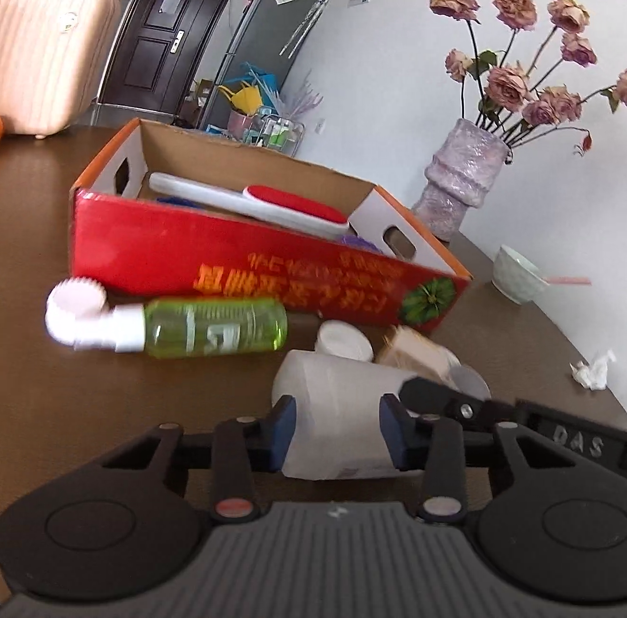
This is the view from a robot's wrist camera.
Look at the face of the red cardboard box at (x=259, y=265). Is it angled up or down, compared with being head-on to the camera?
down

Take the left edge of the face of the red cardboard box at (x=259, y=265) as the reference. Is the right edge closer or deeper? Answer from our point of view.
deeper

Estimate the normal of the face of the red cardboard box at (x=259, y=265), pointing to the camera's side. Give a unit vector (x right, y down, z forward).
[0.27, 0.68, -0.68]

